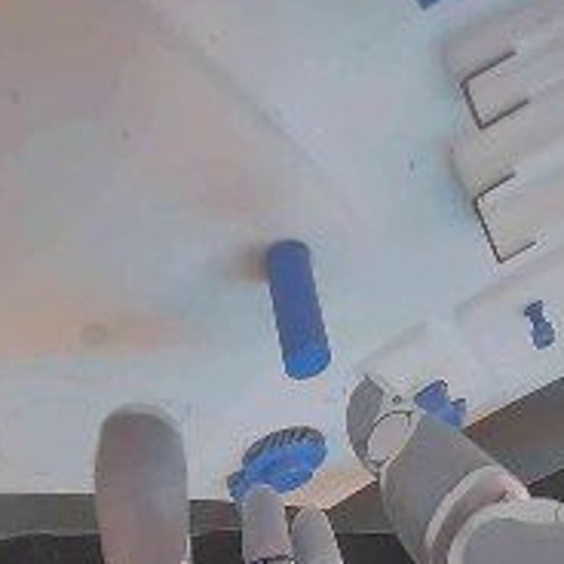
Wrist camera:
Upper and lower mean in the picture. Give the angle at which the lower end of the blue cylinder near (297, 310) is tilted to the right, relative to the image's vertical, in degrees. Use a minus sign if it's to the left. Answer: 12
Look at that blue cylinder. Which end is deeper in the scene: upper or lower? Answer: the upper end
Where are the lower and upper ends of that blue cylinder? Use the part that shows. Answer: (311, 377) and (283, 241)
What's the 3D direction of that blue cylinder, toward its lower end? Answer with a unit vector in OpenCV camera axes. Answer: (0.18, 0.71, -0.69)
